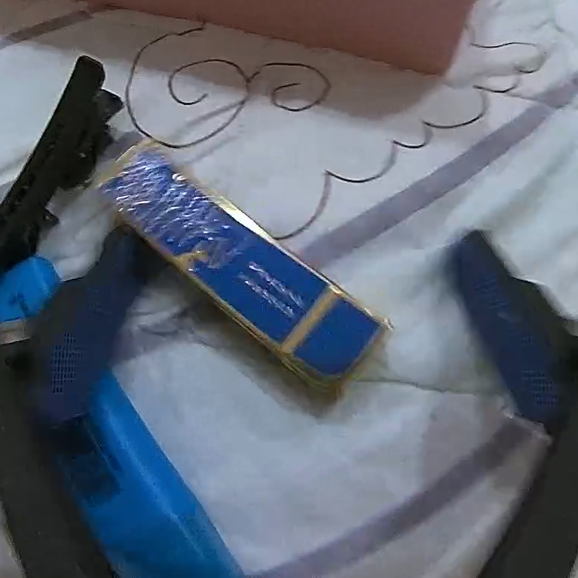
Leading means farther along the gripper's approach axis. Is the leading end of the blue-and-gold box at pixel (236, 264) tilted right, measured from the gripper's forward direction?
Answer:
no
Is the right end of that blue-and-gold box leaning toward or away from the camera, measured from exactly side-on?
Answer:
toward
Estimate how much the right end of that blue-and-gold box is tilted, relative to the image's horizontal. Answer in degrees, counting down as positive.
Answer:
40
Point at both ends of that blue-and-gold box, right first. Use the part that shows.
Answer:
(361, 361) and (118, 158)
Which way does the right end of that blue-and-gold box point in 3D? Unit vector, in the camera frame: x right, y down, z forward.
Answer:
x=0.76, y=0.61, z=-0.21
